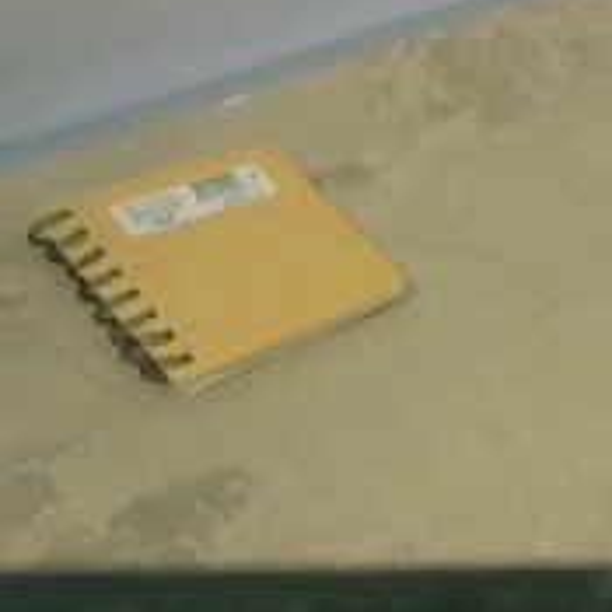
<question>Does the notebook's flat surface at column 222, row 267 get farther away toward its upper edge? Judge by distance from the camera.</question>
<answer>yes</answer>
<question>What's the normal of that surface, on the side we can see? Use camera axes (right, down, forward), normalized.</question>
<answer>(-0.07, -0.70, -0.71)</answer>
